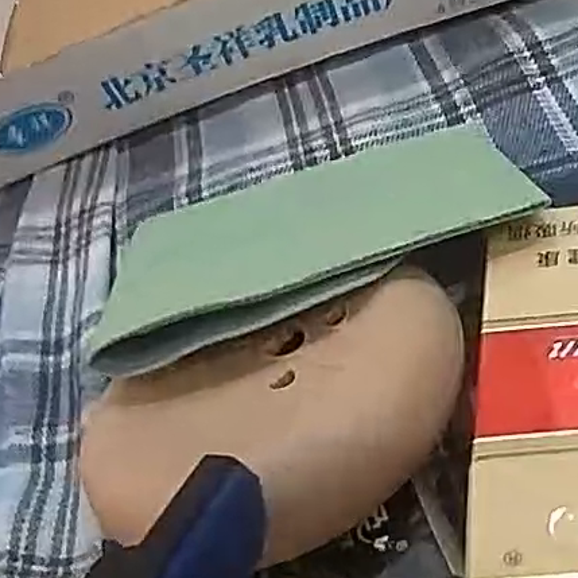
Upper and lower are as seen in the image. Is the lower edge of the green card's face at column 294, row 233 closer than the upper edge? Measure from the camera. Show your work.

Normal (right, down, forward): (-0.31, -0.84, -0.45)
Result: yes

